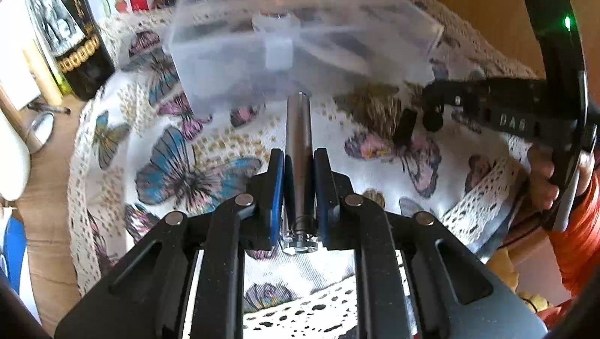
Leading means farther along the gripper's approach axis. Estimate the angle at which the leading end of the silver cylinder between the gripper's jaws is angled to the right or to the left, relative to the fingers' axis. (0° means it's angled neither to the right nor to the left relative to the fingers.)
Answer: 0 degrees
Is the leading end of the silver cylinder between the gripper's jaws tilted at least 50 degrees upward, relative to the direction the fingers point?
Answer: nope
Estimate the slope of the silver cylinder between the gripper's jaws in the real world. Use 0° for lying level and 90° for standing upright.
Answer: 4 degrees
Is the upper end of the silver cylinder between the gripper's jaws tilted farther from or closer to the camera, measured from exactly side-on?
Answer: farther
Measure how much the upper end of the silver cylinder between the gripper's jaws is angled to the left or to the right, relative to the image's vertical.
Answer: 0 degrees
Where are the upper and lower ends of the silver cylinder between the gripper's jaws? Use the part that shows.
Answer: (298, 92) and (298, 254)
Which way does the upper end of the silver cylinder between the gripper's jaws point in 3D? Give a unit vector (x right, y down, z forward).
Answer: [-0.01, -0.86, 0.51]
